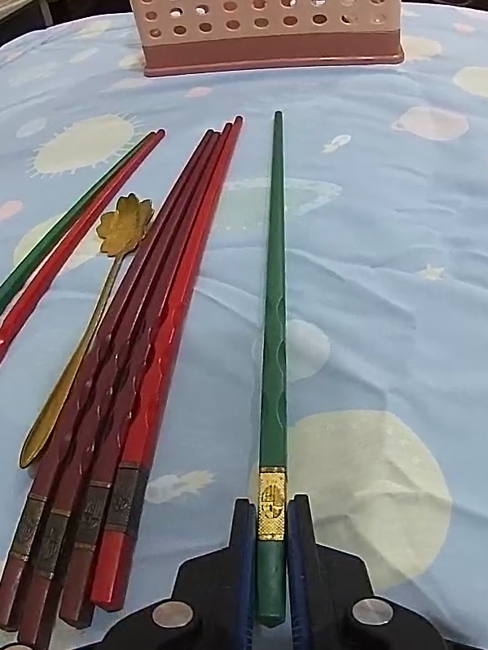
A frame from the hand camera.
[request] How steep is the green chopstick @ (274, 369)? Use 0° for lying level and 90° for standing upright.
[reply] 2°.
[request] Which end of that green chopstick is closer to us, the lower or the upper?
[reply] The lower end.
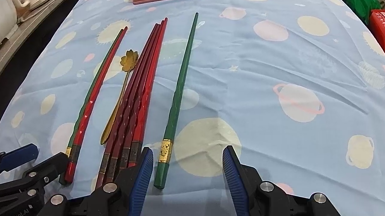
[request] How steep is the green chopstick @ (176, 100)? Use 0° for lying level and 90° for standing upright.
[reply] 1°.
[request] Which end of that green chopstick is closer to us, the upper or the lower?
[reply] The lower end.
